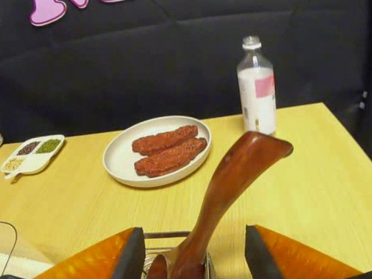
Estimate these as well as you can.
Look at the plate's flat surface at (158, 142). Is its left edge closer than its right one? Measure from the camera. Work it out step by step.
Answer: Normal (right, down, forward): (-0.27, -0.79, -0.55)
Result: No
